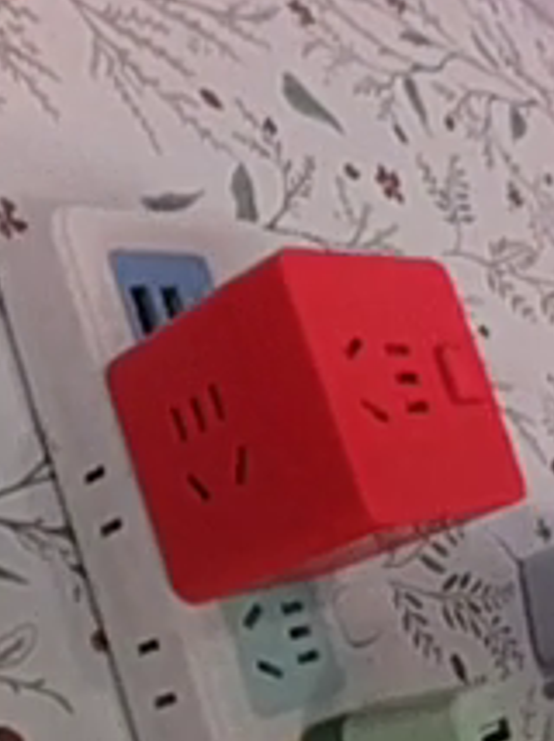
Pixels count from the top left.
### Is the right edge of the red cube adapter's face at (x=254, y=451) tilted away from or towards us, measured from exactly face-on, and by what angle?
39° towards us

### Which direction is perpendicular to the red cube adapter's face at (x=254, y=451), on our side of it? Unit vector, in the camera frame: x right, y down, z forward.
x=-0.62, y=0.03, z=-0.79

